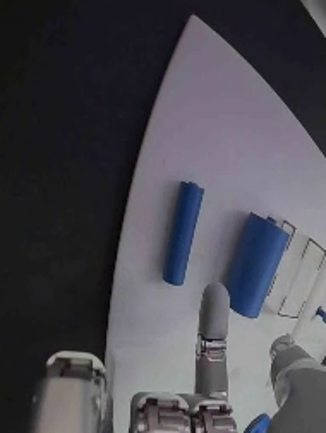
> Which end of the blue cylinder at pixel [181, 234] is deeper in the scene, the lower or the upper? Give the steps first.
Ends: lower [172, 284]; upper [192, 183]
Axis, upper to lower (right, down, forward): x=-0.21, y=0.97, z=0.14
Result: the lower end
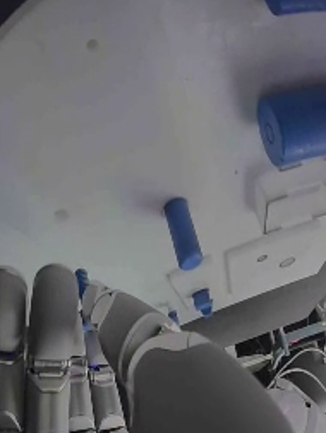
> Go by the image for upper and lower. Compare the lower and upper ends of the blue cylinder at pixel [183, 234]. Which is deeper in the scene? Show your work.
Ends: upper [173, 199]; lower [192, 269]
Axis, lower to upper (right, down, forward): x=-0.24, y=-0.75, z=0.61
Result: the upper end
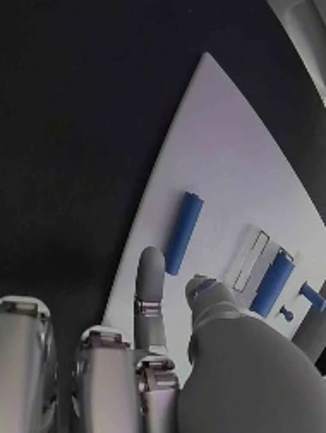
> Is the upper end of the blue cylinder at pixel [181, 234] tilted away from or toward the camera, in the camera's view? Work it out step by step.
Ends: upper [195, 195]; lower [169, 273]
Axis, lower to upper (right, down, forward): x=0.35, y=-0.93, z=-0.13
Result: toward the camera
